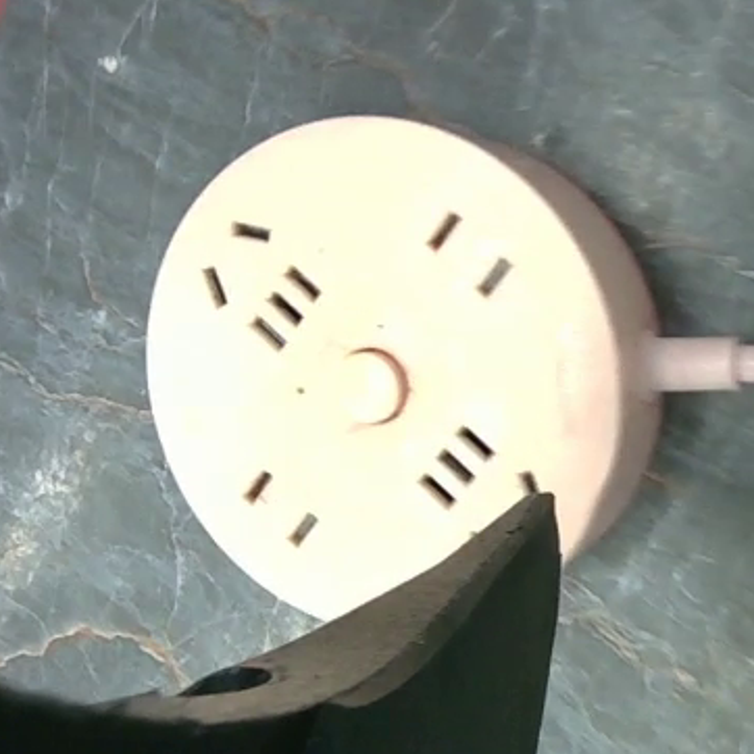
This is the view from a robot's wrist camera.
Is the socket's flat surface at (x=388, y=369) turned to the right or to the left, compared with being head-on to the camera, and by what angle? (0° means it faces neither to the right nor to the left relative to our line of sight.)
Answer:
31 deg left
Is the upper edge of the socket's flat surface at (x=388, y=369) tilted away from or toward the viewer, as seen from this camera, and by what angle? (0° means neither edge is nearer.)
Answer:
7 deg toward
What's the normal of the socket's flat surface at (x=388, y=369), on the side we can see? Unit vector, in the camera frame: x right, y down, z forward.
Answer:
x=-0.52, y=0.12, z=-0.84
